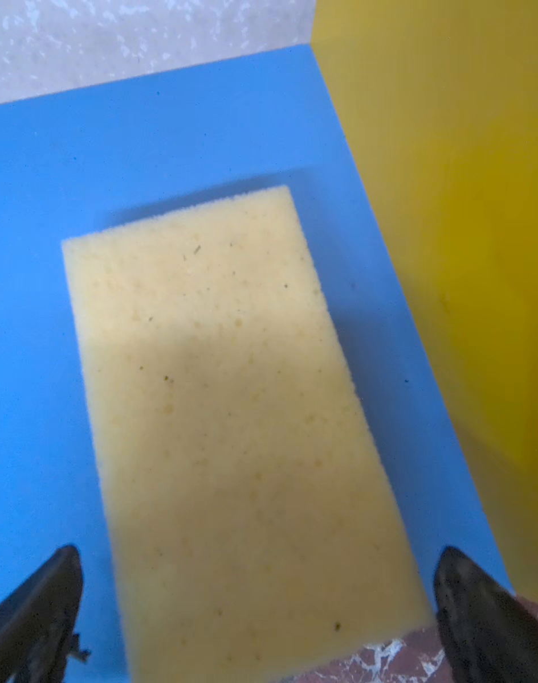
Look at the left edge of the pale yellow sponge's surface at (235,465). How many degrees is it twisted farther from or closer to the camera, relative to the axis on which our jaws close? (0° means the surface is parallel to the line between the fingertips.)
0°

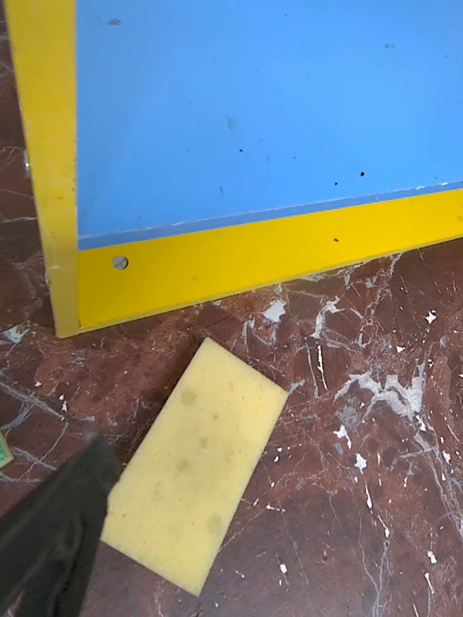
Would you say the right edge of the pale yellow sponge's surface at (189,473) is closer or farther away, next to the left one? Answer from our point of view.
farther away

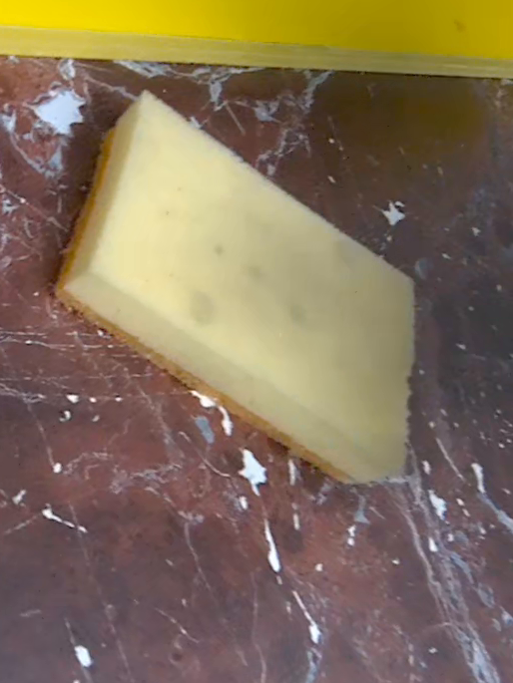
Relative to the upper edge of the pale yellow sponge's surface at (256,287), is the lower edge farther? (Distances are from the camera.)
no

